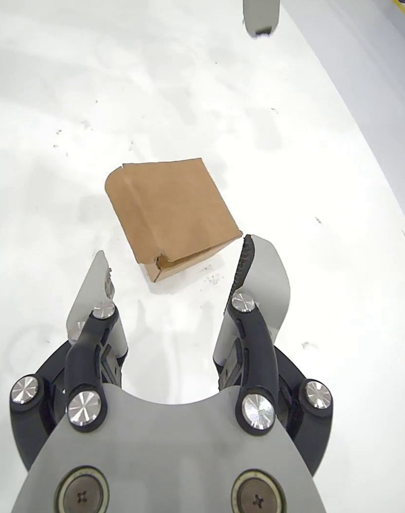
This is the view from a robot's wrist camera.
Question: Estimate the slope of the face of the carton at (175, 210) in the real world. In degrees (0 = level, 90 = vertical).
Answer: 20 deg.

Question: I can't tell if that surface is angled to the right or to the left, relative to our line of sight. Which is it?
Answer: Right.

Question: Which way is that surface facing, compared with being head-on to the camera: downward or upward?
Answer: Up.

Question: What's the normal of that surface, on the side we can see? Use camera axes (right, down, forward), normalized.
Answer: (0.49, -0.32, -0.81)

